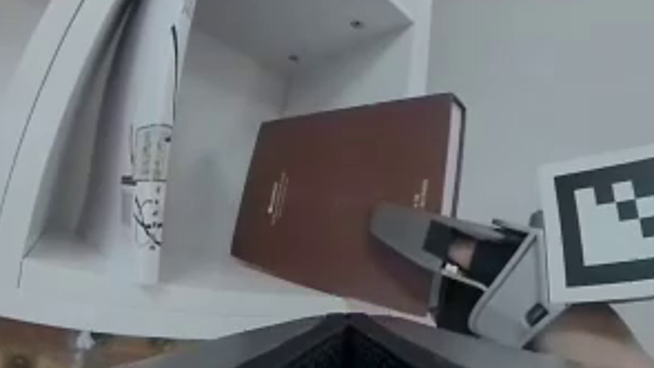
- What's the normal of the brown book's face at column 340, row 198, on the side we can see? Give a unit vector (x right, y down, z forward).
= [-0.72, -0.22, -0.65]
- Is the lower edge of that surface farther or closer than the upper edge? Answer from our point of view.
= closer
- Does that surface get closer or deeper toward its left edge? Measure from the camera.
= deeper
